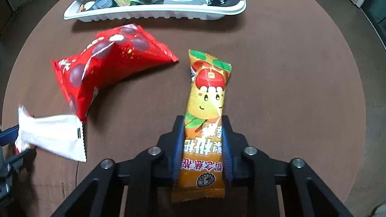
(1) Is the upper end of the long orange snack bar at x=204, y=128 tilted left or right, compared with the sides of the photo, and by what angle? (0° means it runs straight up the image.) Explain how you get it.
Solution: Ends: upper x=209, y=51; lower x=198, y=204
Result: right by 4 degrees
